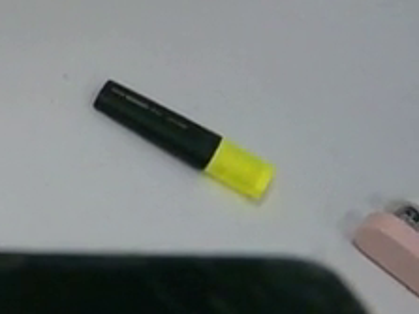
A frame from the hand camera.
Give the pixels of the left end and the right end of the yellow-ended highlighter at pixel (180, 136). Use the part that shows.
(99, 91) and (268, 186)
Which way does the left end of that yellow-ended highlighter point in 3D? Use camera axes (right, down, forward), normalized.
x=-0.86, y=-0.51, z=-0.10
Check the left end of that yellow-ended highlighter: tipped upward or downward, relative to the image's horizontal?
upward
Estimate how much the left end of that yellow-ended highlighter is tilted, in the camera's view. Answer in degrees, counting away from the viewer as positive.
-4
